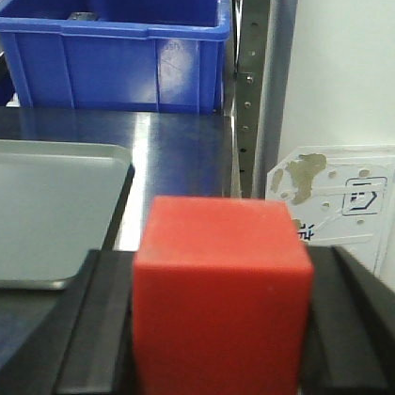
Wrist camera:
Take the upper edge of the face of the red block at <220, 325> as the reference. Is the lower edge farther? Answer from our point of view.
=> yes
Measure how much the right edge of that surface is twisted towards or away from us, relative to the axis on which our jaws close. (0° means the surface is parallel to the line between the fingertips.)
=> 3 degrees away
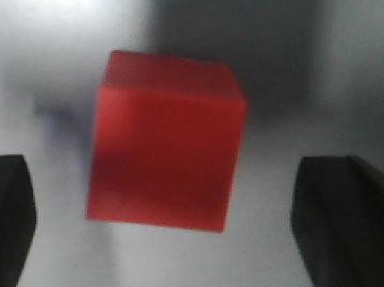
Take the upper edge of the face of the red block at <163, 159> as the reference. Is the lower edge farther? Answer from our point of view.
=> yes
